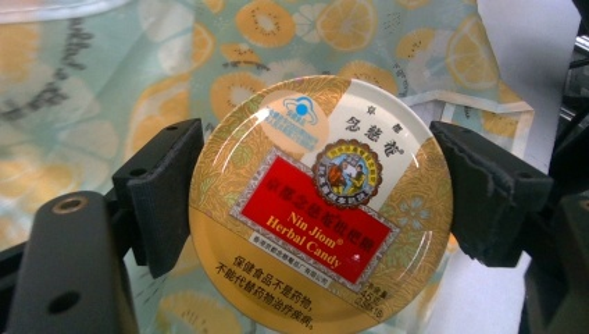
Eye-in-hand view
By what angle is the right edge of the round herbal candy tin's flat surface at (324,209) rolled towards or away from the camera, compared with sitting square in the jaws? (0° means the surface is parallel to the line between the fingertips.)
2 degrees away from the camera
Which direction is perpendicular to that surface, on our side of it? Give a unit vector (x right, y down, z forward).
(0.04, 0.04, -1.00)
